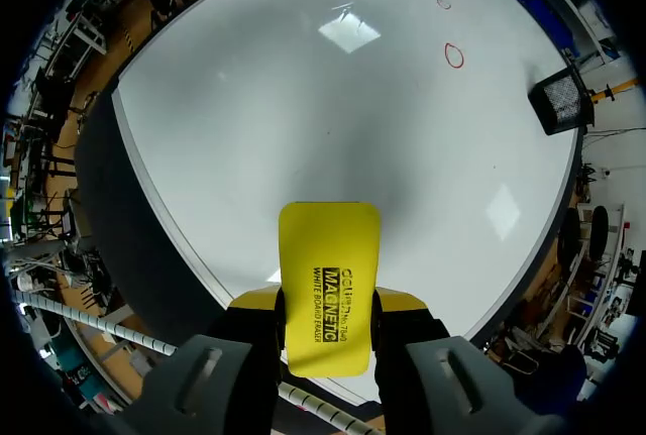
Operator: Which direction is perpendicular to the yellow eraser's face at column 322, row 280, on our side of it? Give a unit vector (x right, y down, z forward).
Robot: [-0.03, 0.04, -1.00]
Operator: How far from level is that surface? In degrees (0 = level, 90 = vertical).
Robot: 4 deg
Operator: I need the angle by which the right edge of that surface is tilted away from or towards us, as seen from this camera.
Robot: Towards us by 2 deg
